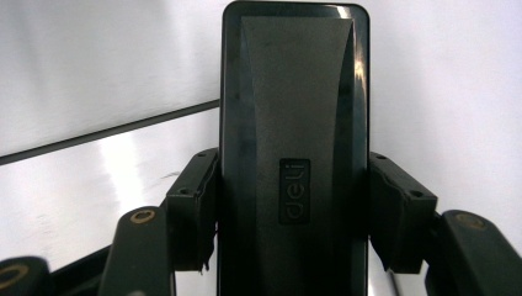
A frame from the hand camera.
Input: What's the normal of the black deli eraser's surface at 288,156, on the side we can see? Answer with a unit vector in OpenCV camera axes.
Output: x=0.00, y=-0.01, z=-1.00
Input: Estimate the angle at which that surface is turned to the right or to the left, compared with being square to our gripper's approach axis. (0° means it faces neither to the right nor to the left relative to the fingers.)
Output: 0°.
